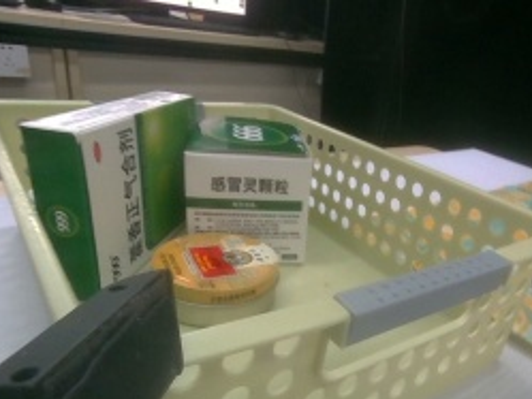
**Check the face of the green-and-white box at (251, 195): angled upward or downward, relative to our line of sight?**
Down

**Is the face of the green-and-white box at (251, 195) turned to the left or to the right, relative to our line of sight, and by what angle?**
Right by 2°

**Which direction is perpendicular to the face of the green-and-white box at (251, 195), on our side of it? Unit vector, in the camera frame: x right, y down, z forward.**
(0.06, 0.36, -0.93)

